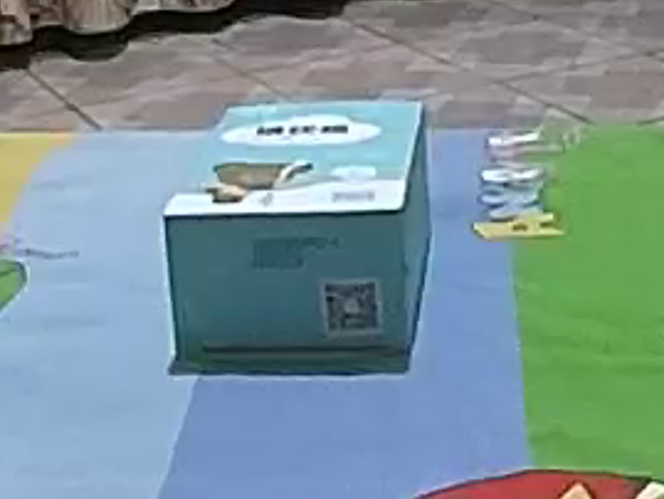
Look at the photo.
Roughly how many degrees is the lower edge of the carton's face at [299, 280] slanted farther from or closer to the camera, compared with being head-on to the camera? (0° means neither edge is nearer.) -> 19° farther from the camera
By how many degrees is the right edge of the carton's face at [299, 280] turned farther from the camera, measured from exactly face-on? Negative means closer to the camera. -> -8
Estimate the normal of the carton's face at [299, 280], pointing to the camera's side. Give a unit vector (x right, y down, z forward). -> (-0.11, 0.30, -0.95)
